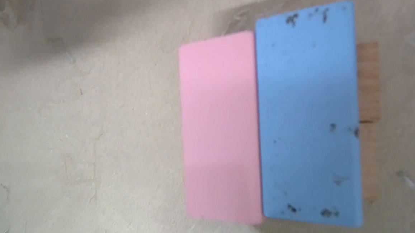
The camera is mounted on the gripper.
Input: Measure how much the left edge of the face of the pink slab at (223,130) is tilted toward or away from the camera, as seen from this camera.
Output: 24 degrees away
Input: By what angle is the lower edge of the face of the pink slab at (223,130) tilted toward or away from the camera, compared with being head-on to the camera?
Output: 3 degrees away
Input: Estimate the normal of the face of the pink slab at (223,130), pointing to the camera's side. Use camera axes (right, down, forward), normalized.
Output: x=-0.46, y=0.00, z=-0.89
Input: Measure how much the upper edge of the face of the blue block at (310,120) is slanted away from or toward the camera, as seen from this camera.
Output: 1 degree toward
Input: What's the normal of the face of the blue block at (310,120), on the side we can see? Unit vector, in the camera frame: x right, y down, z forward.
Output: x=-0.47, y=0.00, z=-0.88
